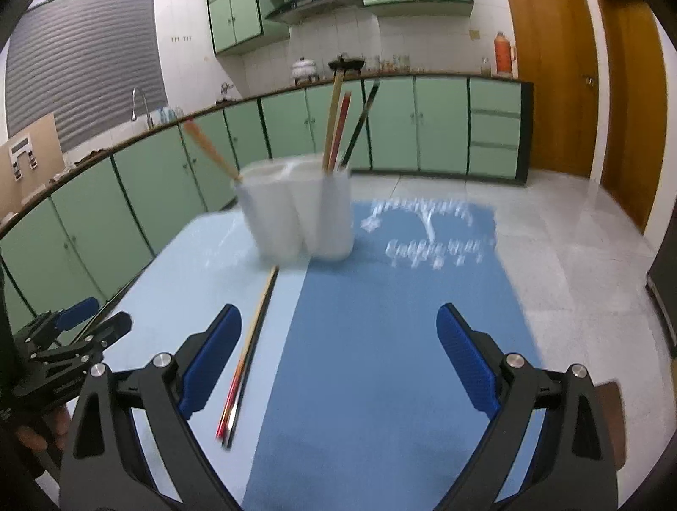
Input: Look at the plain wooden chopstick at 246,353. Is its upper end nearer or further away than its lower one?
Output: Further away.
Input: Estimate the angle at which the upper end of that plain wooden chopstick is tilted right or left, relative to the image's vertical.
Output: 18 deg right.
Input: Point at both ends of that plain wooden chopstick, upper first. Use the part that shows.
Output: 277,266 and 221,439
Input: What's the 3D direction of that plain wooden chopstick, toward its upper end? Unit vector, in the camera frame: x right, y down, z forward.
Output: [0.06, -0.60, 0.80]
